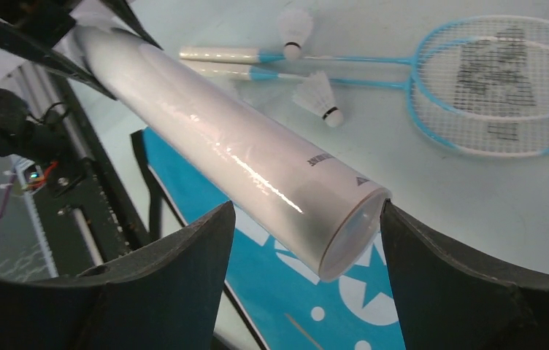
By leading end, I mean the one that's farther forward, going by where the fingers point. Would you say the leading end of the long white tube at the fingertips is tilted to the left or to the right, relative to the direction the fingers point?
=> to the left
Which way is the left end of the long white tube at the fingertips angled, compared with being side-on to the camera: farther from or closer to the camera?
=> farther from the camera
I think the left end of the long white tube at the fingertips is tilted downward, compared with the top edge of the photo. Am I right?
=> no
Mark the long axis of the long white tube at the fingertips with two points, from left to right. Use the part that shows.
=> (77, 24) and (366, 247)
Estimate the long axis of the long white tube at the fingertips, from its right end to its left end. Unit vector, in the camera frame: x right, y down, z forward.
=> (-0.66, -0.51, 0.54)
